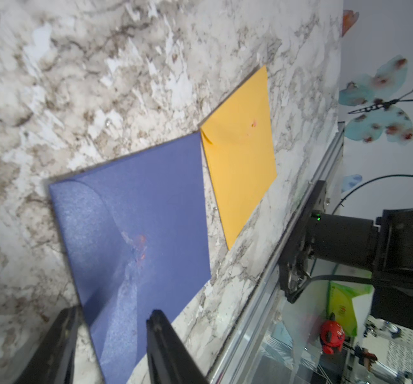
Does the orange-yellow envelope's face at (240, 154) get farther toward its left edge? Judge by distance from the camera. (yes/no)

no

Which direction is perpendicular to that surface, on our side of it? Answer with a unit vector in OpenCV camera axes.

(0.87, 0.11, -0.48)

